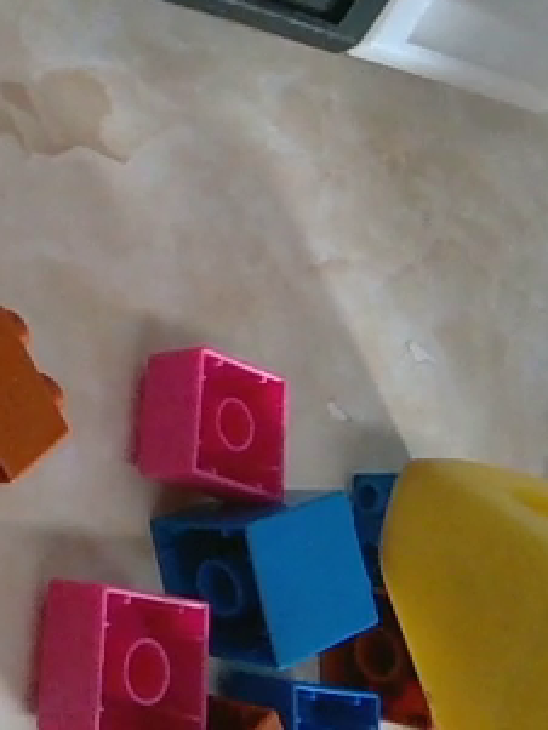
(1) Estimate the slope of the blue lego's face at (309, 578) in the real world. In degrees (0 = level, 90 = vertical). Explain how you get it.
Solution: Normal (right, down, forward): x=0.76, y=-0.14, z=-0.64
Up: x=0.77, y=-0.13, z=-0.63
Result: 1 deg
